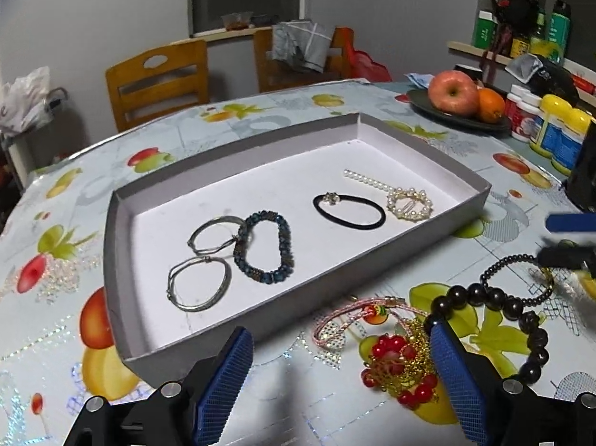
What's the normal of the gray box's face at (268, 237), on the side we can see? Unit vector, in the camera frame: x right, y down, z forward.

(-0.05, -0.77, -0.64)

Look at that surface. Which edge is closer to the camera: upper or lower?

Lower

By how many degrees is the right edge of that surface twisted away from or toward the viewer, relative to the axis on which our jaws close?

Away by 2 deg

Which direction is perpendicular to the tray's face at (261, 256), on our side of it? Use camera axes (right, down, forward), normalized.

(-0.05, -0.77, -0.64)

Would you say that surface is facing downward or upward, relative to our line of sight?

Up

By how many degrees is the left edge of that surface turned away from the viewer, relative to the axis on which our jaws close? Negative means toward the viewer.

-2

